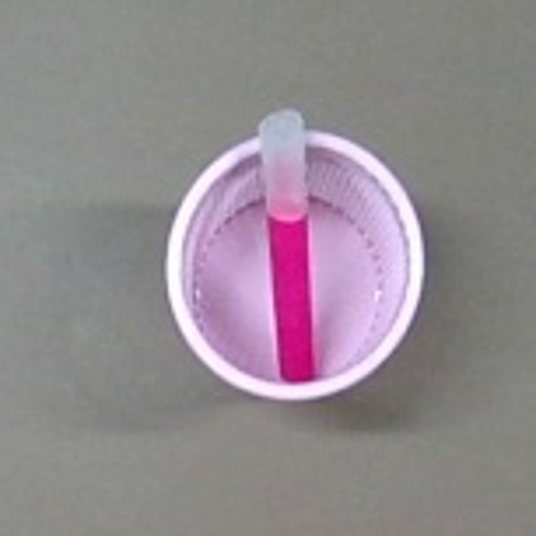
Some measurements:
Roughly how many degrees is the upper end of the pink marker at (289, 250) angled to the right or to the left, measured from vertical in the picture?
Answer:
3 degrees left
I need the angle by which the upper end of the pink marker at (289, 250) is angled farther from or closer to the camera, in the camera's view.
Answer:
45 degrees closer
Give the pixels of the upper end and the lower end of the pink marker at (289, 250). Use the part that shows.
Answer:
(281, 110) and (297, 381)
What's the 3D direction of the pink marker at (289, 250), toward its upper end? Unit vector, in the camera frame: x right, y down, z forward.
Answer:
[-0.06, -0.70, -0.71]
